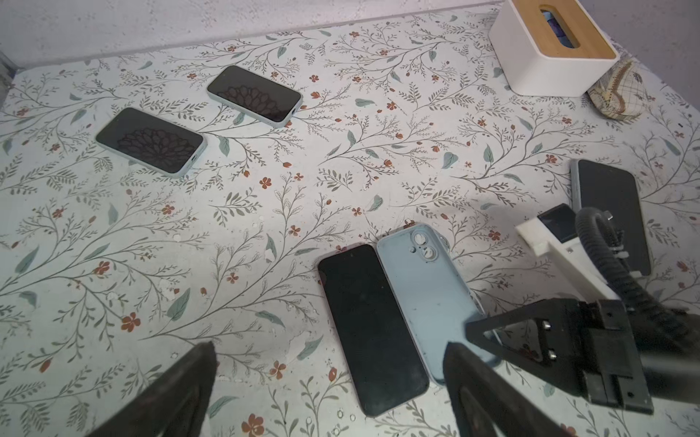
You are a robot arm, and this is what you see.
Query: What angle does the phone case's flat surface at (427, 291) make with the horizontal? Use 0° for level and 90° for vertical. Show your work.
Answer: Normal (right, down, forward): [0.06, -0.44, -0.90]
Up: [0.08, -0.44, -0.89]
Result: 1 degree
